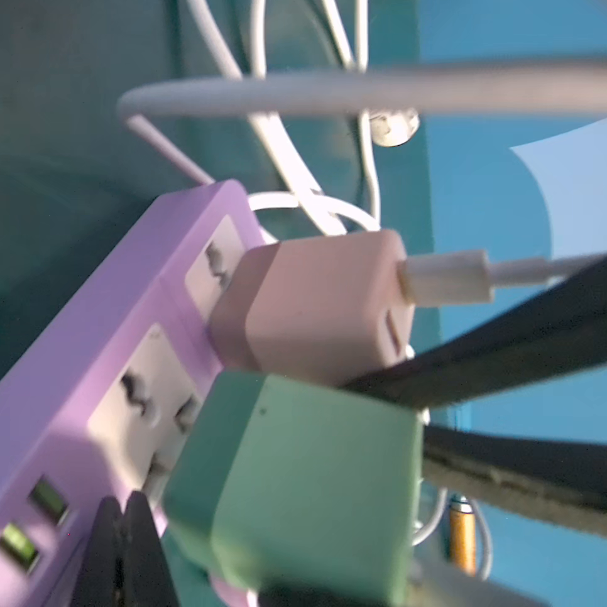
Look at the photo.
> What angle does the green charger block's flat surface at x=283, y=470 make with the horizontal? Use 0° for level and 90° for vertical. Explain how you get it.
Normal (right, down, forward): (0.16, -0.56, -0.81)
Up: (0.92, 0.00, -0.40)
Result: 62°
